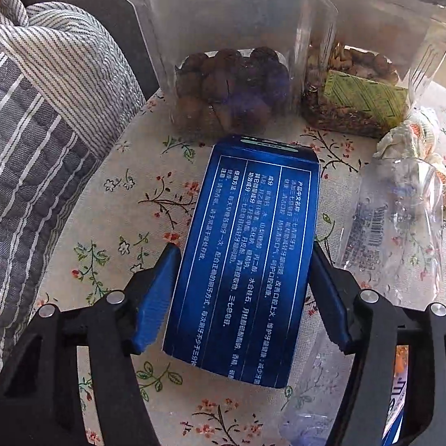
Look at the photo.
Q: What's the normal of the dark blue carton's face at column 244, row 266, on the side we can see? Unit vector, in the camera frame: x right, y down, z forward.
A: (-0.10, -0.27, -0.96)
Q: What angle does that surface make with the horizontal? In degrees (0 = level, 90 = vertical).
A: 1°
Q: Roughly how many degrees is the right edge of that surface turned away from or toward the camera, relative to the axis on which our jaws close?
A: 2° toward
